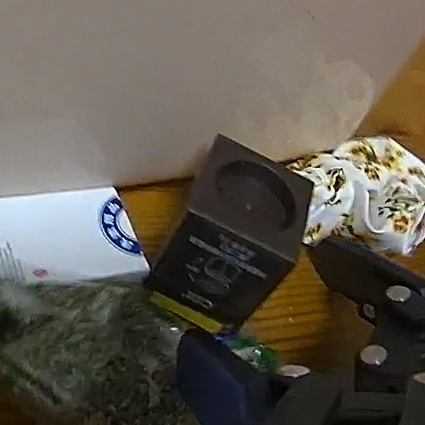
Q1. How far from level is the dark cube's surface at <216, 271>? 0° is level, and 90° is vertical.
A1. 83 degrees

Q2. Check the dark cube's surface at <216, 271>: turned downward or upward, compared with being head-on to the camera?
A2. down

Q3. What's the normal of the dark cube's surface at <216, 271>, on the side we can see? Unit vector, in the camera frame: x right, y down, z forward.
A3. (-0.17, 0.61, -0.77)

